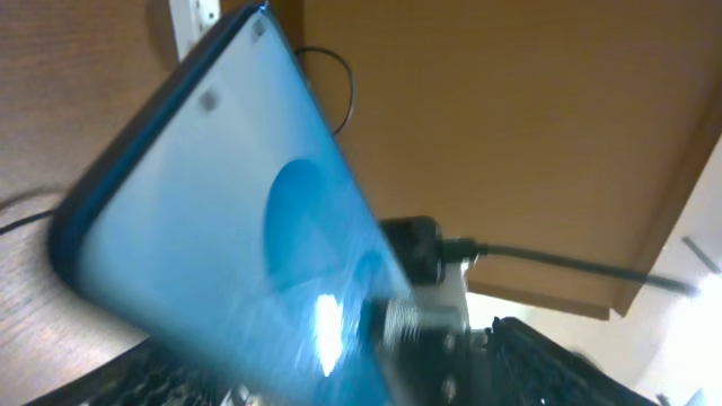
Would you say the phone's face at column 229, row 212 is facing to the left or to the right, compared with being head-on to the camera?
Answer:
To the right.
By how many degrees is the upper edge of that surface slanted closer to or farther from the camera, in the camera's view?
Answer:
6° farther from the camera.
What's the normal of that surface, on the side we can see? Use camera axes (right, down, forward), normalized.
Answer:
[0.93, -0.08, -0.35]
